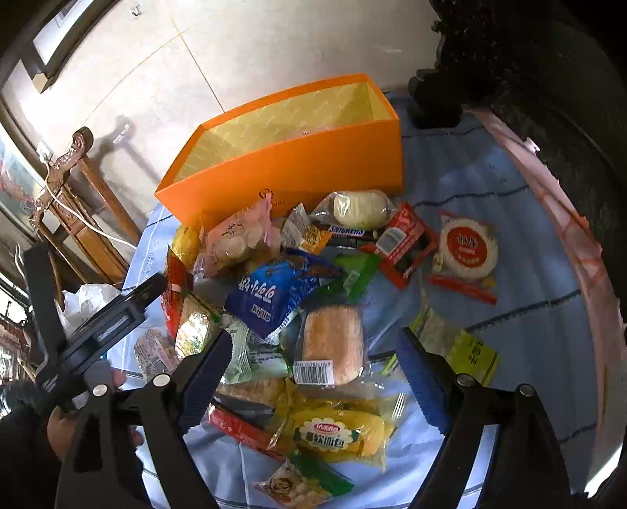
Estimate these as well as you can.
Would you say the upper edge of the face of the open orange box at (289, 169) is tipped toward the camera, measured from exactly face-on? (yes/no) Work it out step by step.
Normal (right, down, forward): [0.00, 0.83, -0.55]
Result: Yes.
